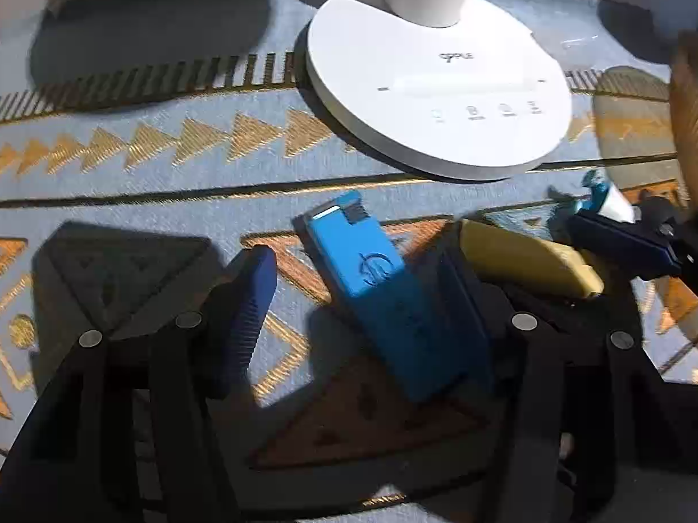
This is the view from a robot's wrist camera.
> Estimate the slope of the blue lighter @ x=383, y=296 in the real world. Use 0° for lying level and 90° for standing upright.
1°
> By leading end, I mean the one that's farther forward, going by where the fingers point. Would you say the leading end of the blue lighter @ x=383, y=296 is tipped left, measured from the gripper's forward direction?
yes
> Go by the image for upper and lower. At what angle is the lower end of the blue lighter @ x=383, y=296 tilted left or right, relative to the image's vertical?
right by 33°
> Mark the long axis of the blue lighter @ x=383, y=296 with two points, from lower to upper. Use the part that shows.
x=445, y=387 and x=324, y=203
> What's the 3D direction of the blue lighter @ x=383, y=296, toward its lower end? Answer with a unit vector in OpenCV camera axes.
(0.51, 0.83, -0.22)
